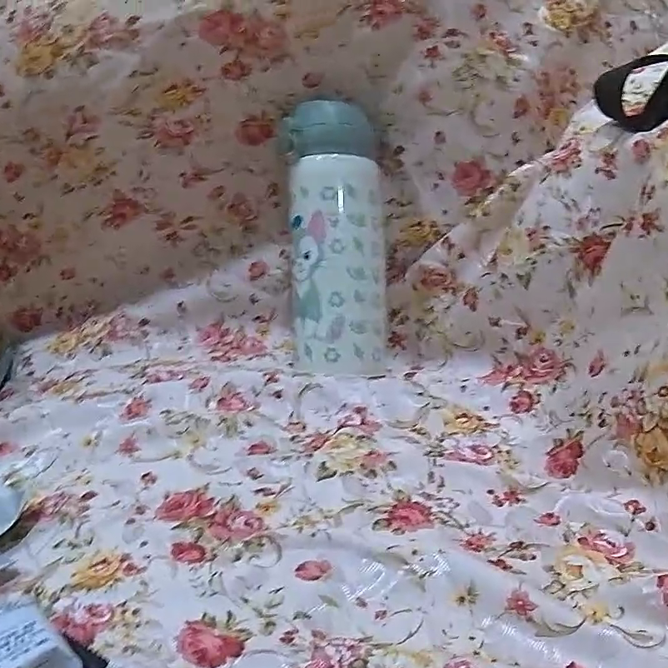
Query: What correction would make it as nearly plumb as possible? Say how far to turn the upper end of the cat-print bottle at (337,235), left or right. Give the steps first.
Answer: Ends: upper (326,100); lower (340,373)
Axis, lower to upper (right, down, forward): [0.01, -1.00, -0.02]
Up: [-0.01, -0.92, -0.39]
Result: turn it 1 degree left
